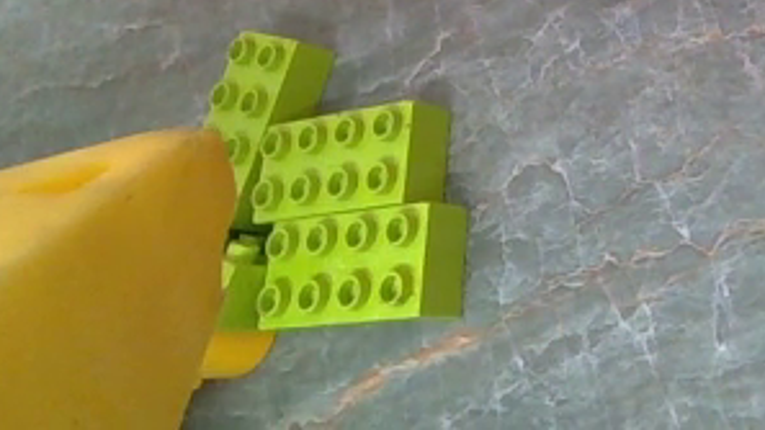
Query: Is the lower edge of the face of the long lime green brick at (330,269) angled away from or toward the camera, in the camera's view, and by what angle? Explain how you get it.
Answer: Normal (right, down, forward): (-0.67, -0.13, -0.73)
Result: 8 deg toward the camera.
